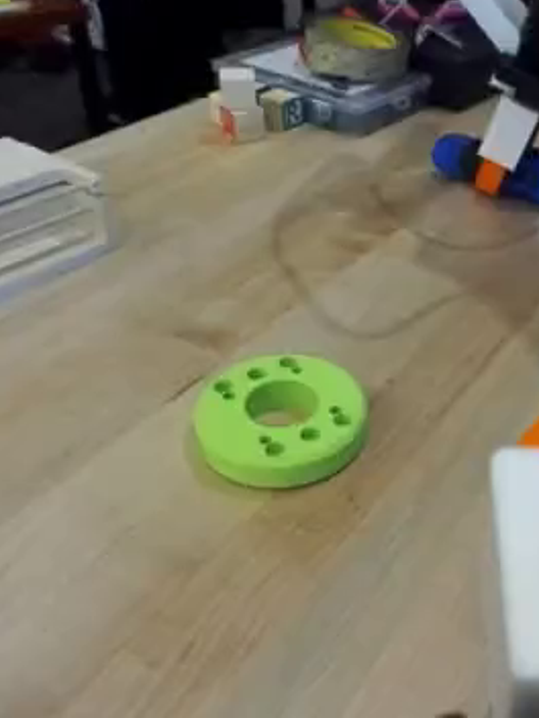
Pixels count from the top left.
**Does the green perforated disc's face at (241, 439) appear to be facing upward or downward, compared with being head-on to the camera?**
up

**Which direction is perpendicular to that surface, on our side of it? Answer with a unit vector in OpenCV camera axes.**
[-0.07, -0.78, -0.62]

